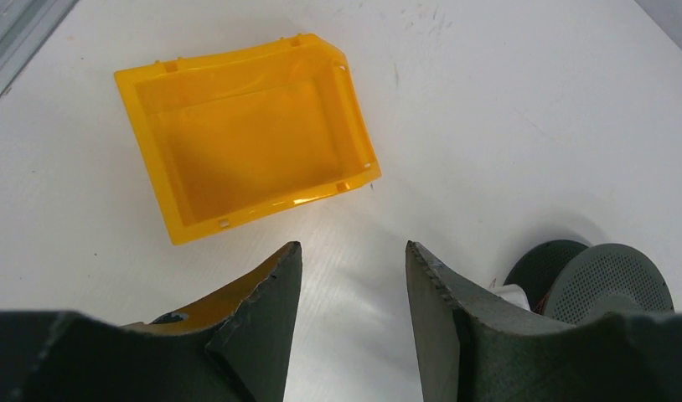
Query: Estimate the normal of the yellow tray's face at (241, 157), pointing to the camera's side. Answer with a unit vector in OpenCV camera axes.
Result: [0.28, -0.03, -0.96]
